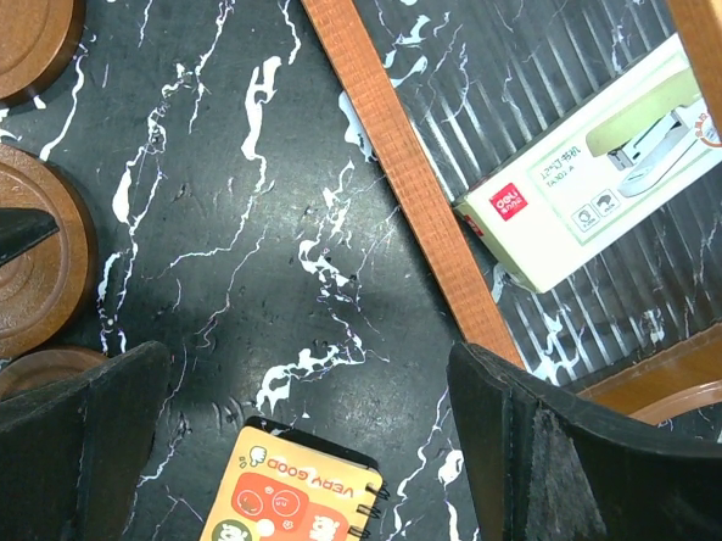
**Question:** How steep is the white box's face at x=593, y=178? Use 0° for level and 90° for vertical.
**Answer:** 6 degrees.

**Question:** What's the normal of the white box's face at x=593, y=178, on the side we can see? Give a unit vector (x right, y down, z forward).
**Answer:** x=-0.05, y=0.05, z=-1.00

